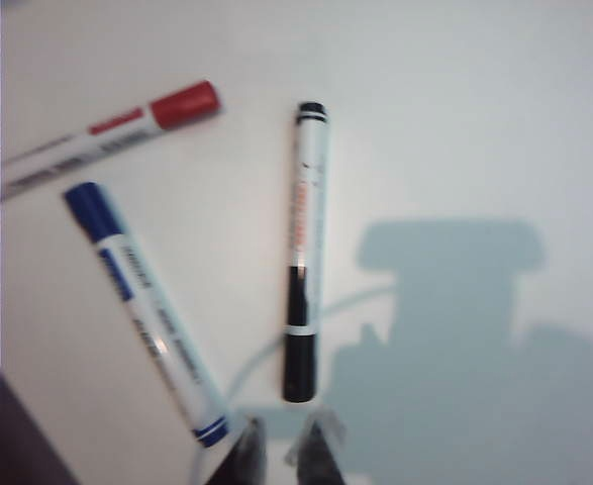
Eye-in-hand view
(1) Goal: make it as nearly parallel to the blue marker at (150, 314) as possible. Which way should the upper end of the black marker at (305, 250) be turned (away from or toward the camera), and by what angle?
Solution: Turn it 2 degrees away from the camera.
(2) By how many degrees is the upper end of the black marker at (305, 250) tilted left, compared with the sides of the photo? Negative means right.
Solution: -2
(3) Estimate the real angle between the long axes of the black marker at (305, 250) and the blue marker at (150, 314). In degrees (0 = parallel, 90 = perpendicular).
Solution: 32 degrees.
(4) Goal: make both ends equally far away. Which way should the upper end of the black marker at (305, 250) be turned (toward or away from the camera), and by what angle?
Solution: Turn it 4 degrees toward the camera.
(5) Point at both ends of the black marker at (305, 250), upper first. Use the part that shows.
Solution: (311, 102) and (298, 401)
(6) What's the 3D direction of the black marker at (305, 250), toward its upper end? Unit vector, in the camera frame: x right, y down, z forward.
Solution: (0.04, -1.00, 0.08)
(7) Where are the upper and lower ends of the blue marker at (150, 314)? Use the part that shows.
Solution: (80, 184) and (218, 440)
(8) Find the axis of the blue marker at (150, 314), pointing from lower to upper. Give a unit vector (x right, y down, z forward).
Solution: (-0.50, -0.86, 0.11)
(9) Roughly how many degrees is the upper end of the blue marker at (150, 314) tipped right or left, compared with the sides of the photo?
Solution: 28 degrees left.
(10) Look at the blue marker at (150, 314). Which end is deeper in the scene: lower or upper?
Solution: Upper.
